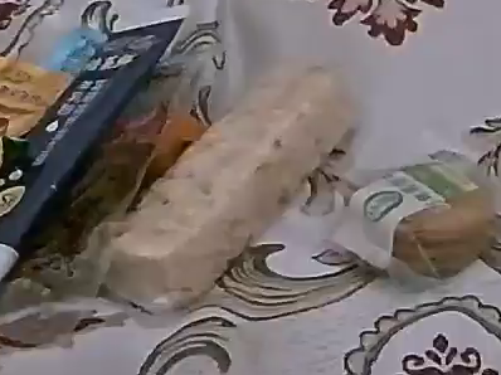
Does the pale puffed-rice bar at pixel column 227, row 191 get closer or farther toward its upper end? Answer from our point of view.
Farther.
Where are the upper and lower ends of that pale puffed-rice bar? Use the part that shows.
column 338, row 73 and column 116, row 307
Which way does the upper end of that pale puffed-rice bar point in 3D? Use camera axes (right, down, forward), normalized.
(0.53, -0.58, 0.62)
